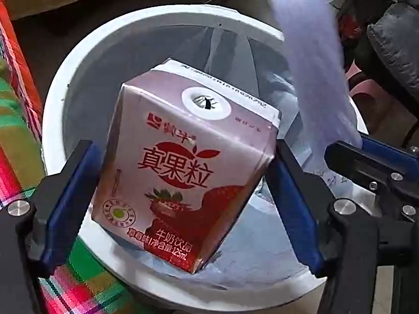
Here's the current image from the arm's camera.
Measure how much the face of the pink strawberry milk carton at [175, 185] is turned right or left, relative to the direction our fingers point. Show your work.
Normal (right, down, forward): x=-0.18, y=0.42, z=-0.89
Fingers: x=-0.08, y=-0.54, z=0.84
Result: 16 degrees left
